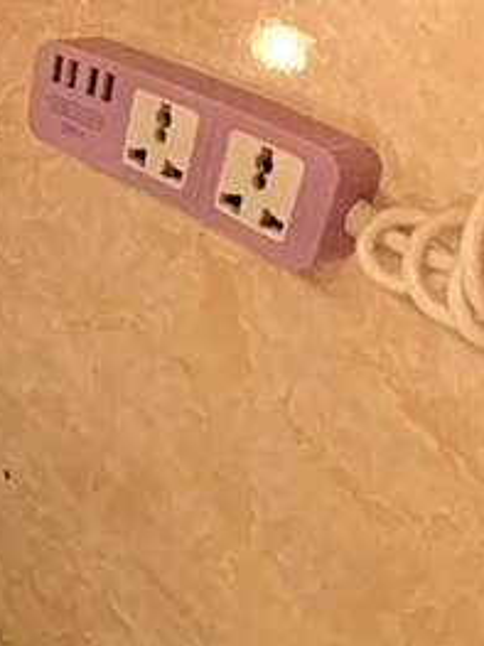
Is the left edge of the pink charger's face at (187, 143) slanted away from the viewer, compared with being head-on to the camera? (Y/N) Y
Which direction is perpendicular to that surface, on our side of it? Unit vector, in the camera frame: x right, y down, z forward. x=-0.59, y=0.21, z=-0.78
